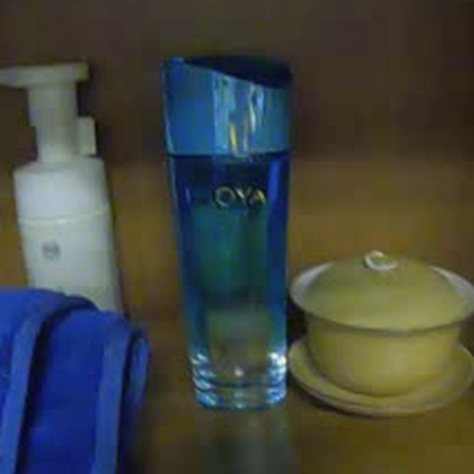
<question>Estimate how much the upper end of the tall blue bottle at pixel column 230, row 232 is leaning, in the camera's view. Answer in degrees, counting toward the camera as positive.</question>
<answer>21</answer>
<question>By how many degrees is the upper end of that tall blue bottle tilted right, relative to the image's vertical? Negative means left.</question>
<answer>-3</answer>
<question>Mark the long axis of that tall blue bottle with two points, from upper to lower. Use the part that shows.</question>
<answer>column 224, row 56 and column 240, row 408</answer>
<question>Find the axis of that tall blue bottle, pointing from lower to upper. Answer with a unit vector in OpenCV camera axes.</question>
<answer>x=-0.04, y=-0.94, z=-0.34</answer>
